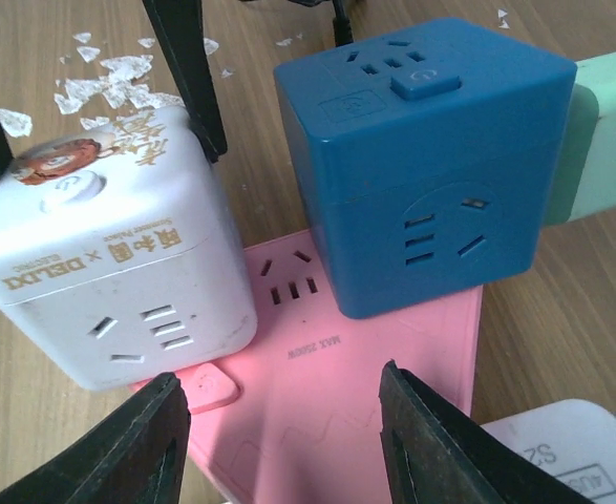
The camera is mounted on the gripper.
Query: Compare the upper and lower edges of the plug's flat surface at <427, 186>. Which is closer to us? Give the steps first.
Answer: Normal (right, down, forward): [0.19, 0.62, -0.76]
Result: The upper edge
